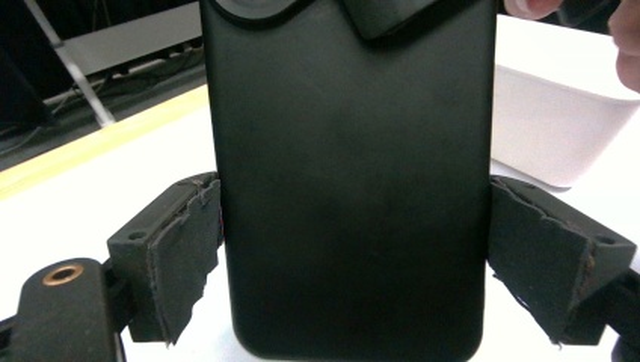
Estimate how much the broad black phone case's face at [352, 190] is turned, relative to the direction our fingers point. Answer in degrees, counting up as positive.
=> 9
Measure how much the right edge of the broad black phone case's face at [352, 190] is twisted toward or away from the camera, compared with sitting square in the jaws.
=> Toward the camera by 4°
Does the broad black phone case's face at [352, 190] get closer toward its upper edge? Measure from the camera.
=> Yes
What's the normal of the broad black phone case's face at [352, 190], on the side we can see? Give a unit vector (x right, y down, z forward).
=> (-0.07, 0.14, -0.99)
